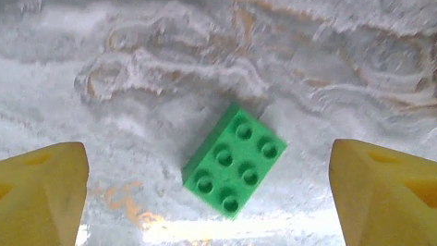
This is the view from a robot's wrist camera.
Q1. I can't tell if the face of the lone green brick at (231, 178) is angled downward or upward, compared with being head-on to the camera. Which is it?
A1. Down.

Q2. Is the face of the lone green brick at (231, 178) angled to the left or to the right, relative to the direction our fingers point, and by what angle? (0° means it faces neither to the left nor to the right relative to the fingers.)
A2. Right by 5°.

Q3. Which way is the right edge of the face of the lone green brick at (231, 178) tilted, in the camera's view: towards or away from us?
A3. Away.

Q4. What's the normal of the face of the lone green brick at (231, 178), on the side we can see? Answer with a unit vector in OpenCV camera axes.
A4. (0.10, 0.20, -0.97)

